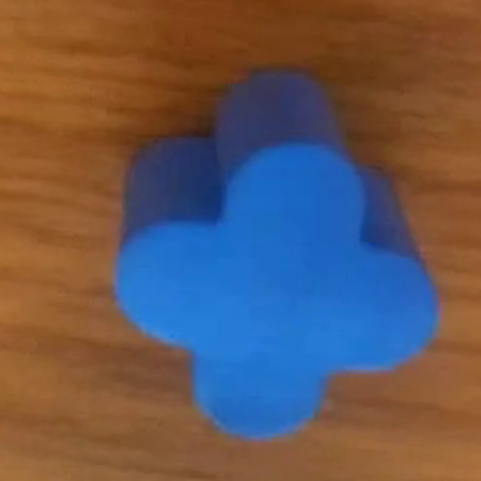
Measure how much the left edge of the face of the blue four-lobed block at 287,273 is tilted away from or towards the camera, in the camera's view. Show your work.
Normal (right, down, forward): x=0.02, y=0.39, z=-0.92
Result: towards the camera by 3°

